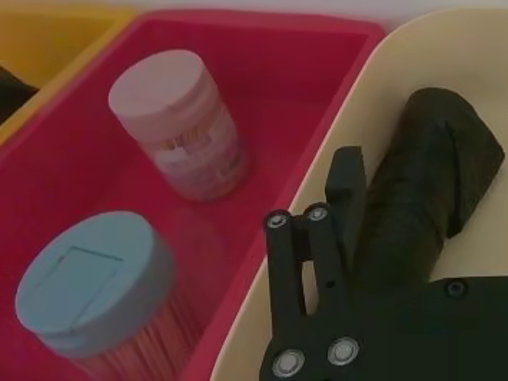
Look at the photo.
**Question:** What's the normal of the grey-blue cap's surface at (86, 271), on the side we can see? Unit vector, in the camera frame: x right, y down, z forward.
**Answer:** (-0.34, -0.56, -0.75)

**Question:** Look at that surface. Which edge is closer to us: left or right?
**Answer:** right

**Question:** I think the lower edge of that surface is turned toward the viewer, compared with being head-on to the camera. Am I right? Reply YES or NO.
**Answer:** YES

